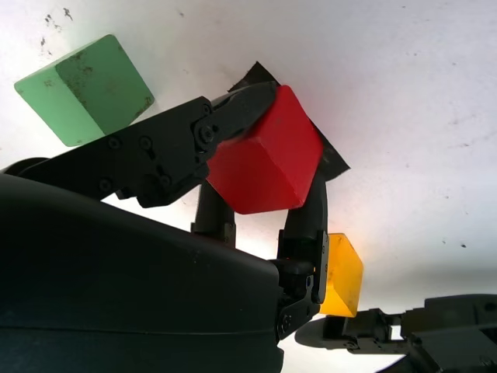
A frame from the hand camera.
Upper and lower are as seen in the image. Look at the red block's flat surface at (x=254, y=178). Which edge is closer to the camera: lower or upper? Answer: the upper edge
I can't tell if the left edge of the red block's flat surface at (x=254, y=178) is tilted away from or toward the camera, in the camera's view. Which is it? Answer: away
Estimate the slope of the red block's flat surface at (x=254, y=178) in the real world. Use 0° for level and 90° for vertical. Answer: 8 degrees
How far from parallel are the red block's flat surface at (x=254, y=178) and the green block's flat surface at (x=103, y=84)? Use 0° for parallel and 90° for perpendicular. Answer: 84 degrees
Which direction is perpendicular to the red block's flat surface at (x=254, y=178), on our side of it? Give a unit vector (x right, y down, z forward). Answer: x=-0.28, y=0.67, z=-0.69
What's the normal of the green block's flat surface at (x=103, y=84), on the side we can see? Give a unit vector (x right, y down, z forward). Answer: x=0.85, y=-0.03, z=-0.52
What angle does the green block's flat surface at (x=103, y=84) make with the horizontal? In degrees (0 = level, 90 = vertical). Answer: 88 degrees
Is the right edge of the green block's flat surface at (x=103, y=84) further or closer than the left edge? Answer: further
